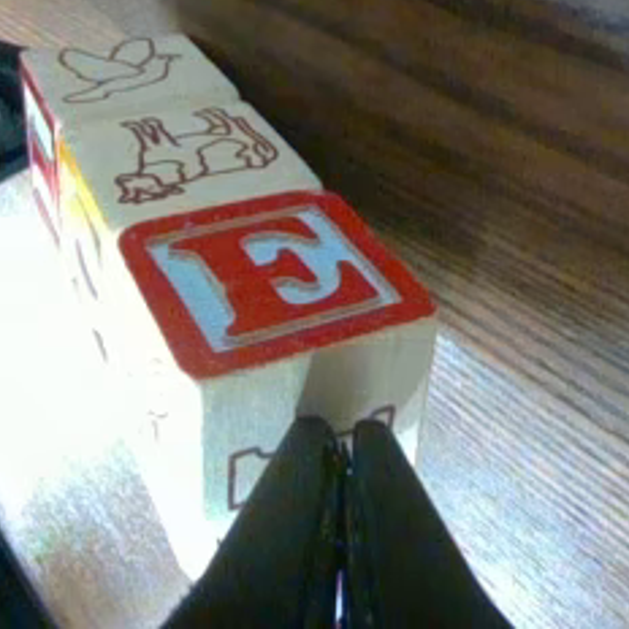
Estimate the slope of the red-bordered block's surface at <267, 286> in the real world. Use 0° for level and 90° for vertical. 87°.
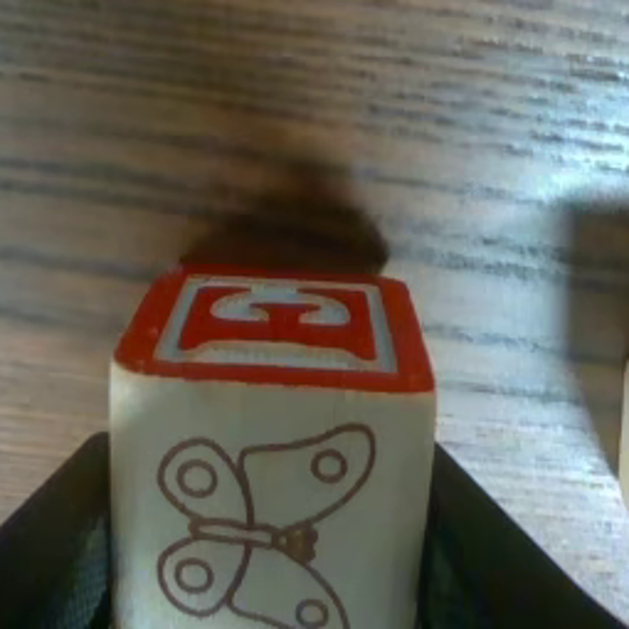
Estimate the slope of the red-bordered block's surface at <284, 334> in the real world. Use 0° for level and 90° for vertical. 74°.
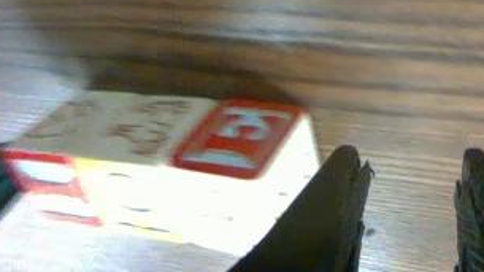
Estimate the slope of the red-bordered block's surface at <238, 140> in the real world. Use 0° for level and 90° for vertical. 87°.
